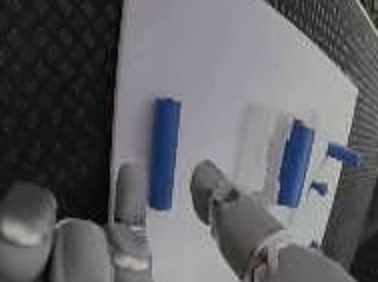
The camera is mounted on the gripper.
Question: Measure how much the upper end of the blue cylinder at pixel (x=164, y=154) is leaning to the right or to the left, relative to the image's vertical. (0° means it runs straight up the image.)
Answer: 5° right

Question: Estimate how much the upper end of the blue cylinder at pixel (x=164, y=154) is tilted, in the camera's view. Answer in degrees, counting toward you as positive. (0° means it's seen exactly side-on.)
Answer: 11

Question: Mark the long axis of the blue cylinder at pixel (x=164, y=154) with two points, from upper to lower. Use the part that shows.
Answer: (x=169, y=98) and (x=159, y=209)

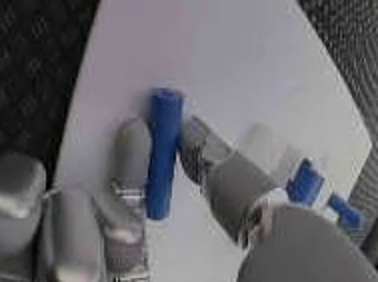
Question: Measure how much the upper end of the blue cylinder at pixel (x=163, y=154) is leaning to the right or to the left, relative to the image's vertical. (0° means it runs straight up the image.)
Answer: 5° right

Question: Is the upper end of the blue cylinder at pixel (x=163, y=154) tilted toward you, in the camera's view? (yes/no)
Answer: yes

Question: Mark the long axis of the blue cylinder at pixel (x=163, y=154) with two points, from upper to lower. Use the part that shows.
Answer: (x=169, y=89) and (x=157, y=219)

